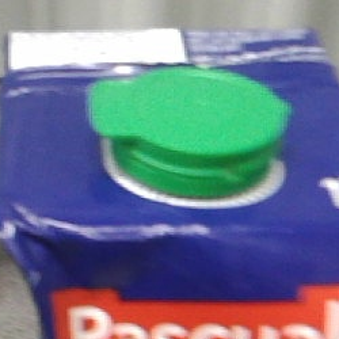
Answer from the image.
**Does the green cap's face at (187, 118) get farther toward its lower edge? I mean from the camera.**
No.

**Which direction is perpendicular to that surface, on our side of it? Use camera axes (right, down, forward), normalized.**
x=0.07, y=-0.84, z=-0.54

